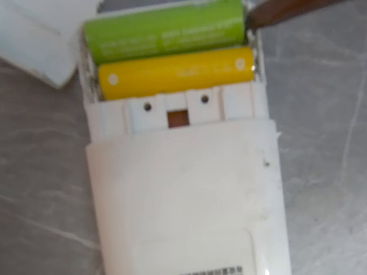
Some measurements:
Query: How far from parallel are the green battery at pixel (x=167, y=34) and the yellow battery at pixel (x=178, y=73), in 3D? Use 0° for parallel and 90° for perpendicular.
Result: 4 degrees
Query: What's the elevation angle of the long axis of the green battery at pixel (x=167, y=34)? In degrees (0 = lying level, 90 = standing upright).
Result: 1 degree
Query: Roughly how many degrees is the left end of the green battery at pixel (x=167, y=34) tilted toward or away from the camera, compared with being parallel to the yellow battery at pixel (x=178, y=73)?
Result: 3 degrees away from the camera
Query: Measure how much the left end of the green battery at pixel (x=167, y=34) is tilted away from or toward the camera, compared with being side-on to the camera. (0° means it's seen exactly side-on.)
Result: 6 degrees away from the camera
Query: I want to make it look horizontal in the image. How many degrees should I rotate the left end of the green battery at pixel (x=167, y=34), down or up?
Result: Turn it 4 degrees up
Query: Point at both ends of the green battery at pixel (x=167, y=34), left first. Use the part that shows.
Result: (x=85, y=40) and (x=244, y=30)
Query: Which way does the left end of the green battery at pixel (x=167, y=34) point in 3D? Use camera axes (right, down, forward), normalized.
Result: x=-0.99, y=0.08, z=0.09
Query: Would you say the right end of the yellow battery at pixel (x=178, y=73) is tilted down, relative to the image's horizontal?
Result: No
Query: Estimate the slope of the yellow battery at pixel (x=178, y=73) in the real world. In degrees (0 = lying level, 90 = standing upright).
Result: 1 degree
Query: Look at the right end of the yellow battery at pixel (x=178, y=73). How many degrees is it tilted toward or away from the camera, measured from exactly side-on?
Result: 3 degrees toward the camera
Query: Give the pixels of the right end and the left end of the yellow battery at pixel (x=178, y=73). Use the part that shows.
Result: (x=253, y=62) and (x=100, y=85)
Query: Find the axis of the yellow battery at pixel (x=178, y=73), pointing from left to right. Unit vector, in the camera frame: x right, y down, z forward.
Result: x=0.99, y=-0.15, z=-0.06
